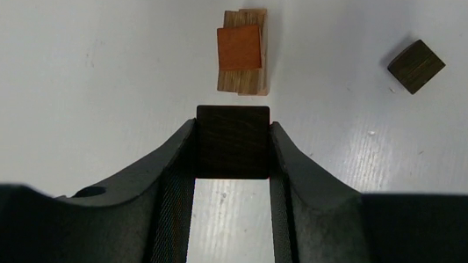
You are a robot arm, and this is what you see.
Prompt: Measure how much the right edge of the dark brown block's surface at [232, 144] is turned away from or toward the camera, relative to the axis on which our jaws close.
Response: 0 degrees.

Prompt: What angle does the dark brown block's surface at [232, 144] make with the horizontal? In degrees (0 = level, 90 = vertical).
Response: 11 degrees.

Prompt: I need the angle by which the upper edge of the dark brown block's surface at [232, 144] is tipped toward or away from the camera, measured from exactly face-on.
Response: 2 degrees toward.

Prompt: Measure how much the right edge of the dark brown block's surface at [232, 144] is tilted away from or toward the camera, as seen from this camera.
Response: 3 degrees toward.

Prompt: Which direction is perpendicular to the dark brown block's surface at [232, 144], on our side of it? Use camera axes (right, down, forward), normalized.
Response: [-0.04, 0.00, -1.00]

